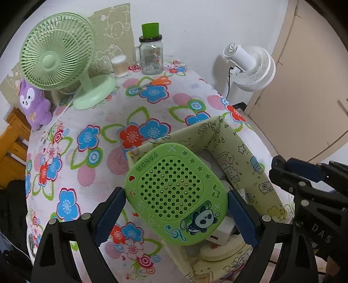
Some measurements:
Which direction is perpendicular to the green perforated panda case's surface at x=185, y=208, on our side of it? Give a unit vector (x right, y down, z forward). [-0.02, -0.38, -0.92]
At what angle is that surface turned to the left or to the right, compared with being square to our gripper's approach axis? 2 degrees to the left
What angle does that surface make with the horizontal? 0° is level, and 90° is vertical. 8 degrees
